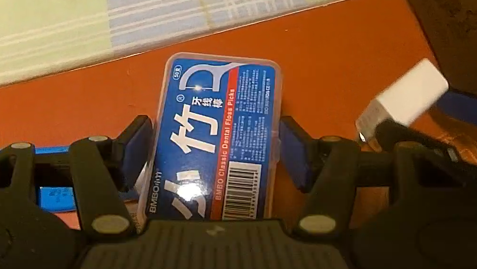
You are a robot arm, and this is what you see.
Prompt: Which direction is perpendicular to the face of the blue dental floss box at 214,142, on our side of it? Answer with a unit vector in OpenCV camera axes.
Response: (0.00, -0.26, -0.97)

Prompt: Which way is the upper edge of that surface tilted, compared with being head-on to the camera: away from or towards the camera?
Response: away

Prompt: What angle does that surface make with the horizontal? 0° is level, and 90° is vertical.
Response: 4°

